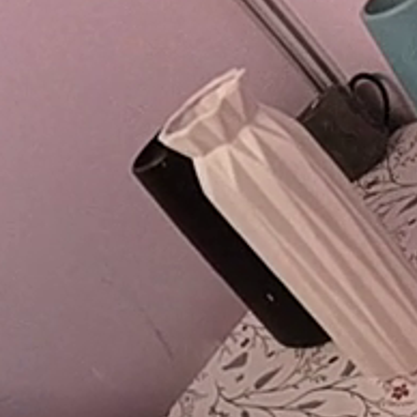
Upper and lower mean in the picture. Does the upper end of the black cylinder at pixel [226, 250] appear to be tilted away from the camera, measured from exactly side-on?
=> nope
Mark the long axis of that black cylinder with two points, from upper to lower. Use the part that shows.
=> [140, 150] and [310, 353]
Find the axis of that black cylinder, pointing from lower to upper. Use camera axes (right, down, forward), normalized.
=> [-0.61, -0.73, -0.30]
